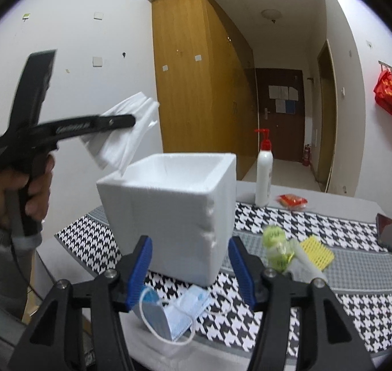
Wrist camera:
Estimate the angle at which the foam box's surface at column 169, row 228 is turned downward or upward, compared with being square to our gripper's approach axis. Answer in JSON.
{"direction": "down", "degrees": 12}
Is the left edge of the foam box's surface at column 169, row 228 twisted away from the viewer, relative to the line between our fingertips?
Yep
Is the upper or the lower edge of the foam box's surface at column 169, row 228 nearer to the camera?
Upper
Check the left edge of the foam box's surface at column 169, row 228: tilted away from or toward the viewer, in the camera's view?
Away
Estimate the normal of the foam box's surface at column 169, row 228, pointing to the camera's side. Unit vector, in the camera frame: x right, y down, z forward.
x=-0.34, y=0.37, z=-0.86
